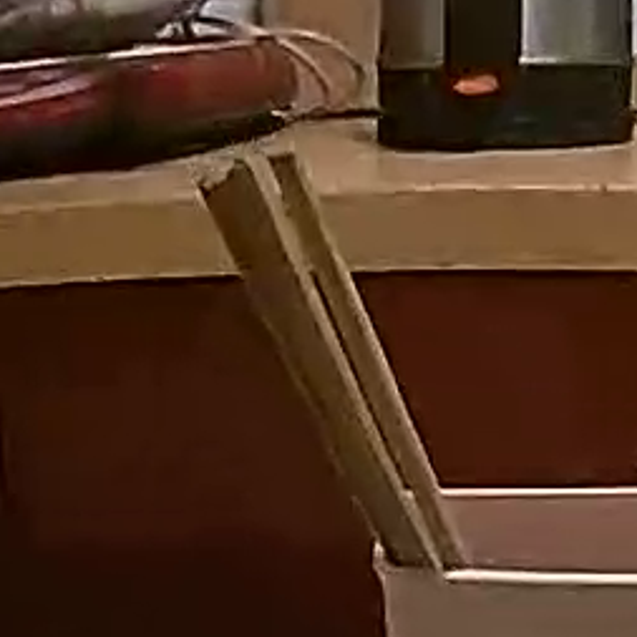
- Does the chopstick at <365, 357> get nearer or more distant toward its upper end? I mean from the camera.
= Nearer
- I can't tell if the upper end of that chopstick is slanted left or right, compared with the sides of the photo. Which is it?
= Left
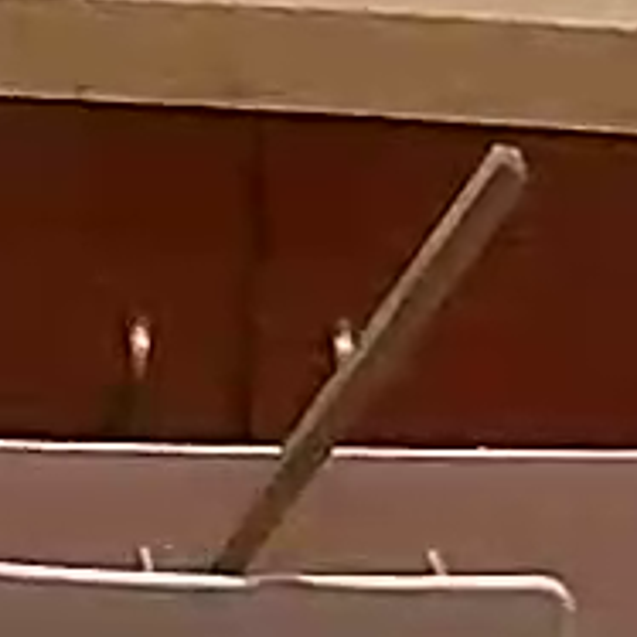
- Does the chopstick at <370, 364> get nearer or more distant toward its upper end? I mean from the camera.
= Nearer
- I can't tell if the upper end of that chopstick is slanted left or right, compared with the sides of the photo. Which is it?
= Right
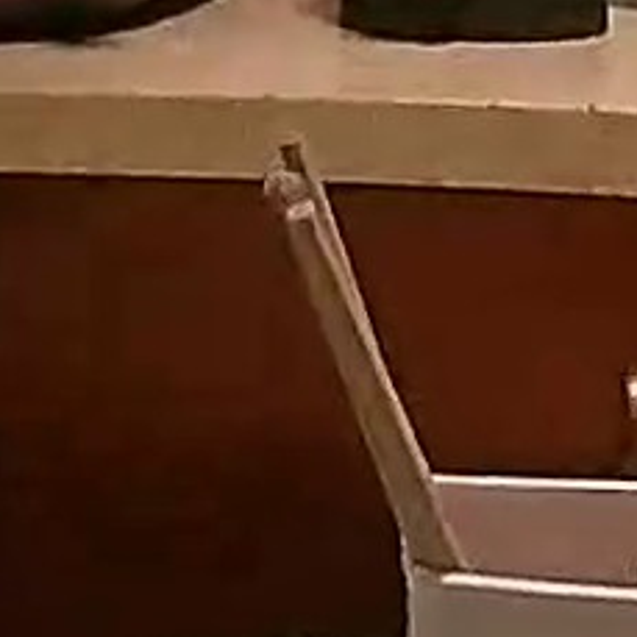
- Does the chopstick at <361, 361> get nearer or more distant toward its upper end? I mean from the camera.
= Nearer
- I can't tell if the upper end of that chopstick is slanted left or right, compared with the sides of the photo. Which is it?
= Left
